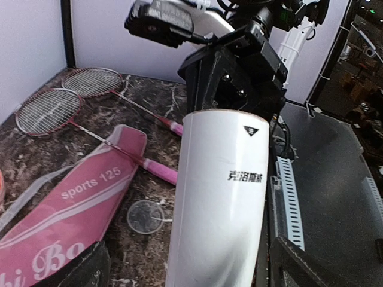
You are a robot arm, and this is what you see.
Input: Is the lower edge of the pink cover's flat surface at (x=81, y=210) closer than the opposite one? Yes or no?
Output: Yes.
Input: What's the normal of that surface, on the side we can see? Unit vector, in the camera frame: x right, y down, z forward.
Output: x=0.22, y=-0.68, z=-0.70
